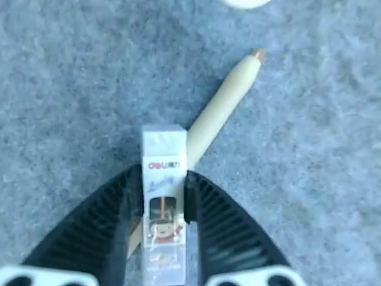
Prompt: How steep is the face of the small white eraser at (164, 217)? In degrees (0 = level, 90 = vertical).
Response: 13 degrees

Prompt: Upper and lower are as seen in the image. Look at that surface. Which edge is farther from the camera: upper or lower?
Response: lower

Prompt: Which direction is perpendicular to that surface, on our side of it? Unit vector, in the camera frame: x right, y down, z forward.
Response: [0.16, 0.23, -0.96]

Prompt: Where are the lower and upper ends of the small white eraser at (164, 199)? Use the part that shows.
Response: (160, 285) and (167, 124)

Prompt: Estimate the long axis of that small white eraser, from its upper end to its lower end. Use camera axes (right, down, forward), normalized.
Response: [-0.05, 0.97, 0.22]

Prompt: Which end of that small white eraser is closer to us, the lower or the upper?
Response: upper

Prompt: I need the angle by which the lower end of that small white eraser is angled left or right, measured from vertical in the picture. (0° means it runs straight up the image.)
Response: left by 2 degrees

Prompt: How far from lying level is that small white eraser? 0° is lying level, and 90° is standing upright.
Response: 10 degrees

